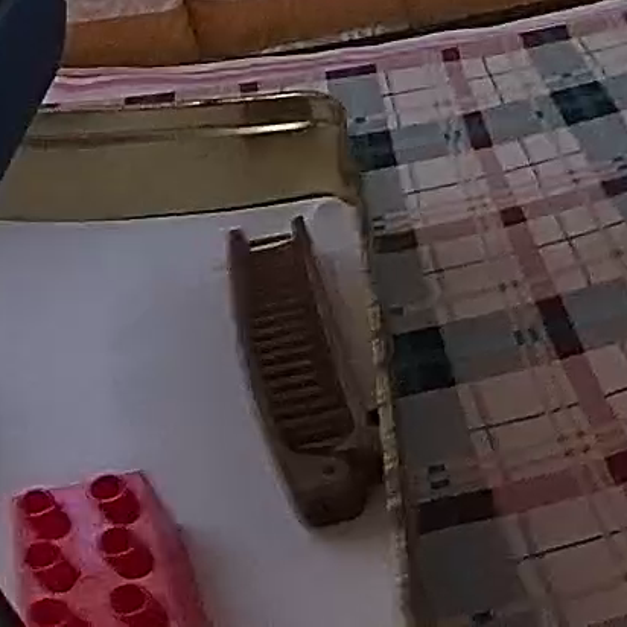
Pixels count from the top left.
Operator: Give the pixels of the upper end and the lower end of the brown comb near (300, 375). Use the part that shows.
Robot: (260, 224) and (346, 522)
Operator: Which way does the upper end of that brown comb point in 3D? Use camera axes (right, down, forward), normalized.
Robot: x=-0.18, y=-0.66, z=0.72
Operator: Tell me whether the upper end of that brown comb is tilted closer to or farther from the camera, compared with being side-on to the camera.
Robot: farther from the camera
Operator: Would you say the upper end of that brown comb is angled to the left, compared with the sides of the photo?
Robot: yes
